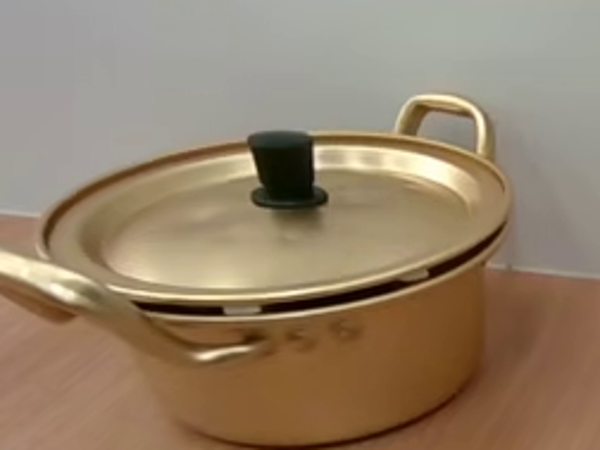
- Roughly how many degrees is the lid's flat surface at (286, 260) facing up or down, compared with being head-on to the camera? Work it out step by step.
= Normal (right, down, forward): [-0.18, -0.92, -0.35]
Result: 67° up
